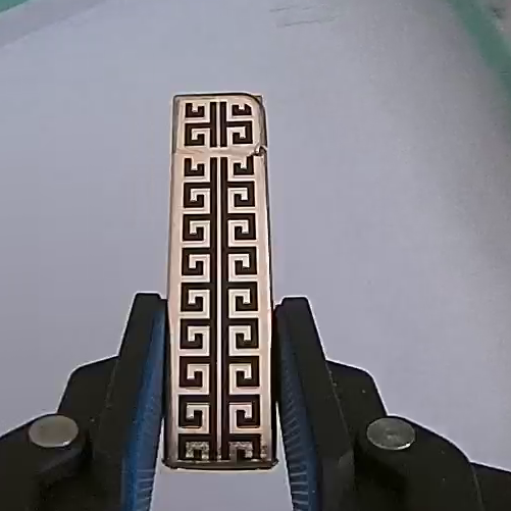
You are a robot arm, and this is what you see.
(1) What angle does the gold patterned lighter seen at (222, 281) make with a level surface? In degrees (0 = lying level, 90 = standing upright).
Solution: 11°.
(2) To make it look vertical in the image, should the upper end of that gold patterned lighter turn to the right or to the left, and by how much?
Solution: Turn it left by 2°.
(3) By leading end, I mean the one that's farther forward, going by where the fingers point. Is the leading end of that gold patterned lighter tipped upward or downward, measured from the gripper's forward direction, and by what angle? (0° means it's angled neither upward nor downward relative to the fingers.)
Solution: Up by 40°.
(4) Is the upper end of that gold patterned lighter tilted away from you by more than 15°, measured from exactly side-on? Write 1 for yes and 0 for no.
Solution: 1
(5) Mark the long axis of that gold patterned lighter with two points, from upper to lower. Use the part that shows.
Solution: (228, 93) and (216, 469)
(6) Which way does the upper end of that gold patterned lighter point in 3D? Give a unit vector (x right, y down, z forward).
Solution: (0.00, -0.90, 0.43)
